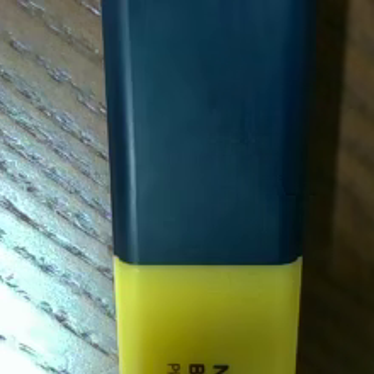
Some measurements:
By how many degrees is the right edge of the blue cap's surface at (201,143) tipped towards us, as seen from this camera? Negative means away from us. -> 0
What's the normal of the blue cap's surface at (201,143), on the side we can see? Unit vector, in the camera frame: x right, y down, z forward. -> [-0.03, 0.11, -0.99]
